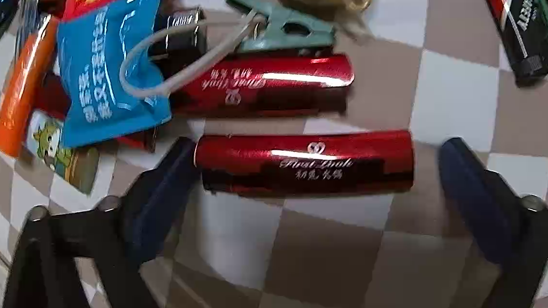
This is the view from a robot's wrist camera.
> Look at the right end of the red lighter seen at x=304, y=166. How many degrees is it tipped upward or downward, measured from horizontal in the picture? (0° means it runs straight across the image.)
0°
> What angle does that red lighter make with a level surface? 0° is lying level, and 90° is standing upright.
2°
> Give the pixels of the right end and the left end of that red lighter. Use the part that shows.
x=413, y=160 and x=194, y=162
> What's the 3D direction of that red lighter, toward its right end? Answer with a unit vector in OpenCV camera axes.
[0.99, 0.01, -0.16]
